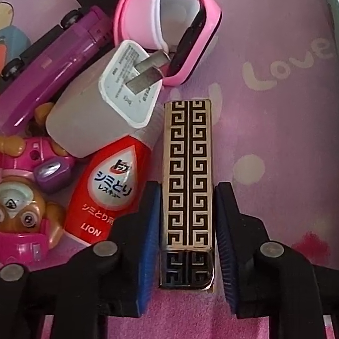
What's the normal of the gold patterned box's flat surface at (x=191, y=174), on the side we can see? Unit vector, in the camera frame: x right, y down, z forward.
(-0.12, -0.33, -0.94)
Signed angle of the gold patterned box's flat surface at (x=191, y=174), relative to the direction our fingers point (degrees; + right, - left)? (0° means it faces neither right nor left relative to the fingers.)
-6
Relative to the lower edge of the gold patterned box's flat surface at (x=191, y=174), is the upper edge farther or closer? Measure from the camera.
farther
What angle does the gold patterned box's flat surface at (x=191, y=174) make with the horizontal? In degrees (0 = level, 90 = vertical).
4 degrees
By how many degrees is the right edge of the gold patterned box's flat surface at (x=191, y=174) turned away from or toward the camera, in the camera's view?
toward the camera by 3 degrees
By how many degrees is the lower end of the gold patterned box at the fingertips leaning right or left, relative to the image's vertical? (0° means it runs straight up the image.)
left by 1 degree
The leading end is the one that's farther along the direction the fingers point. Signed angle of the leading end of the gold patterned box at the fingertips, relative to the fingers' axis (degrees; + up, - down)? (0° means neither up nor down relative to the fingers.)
47
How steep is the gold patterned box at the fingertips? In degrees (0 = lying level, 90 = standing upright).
1 degree
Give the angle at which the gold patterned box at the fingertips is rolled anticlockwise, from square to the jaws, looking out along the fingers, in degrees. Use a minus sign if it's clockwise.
-1
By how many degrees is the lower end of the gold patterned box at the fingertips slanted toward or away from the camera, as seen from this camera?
toward the camera by 14 degrees
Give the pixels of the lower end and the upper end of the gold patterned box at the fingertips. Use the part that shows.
(x=186, y=289) and (x=189, y=99)
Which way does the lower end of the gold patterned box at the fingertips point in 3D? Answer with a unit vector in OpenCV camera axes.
(-0.04, 0.95, -0.30)
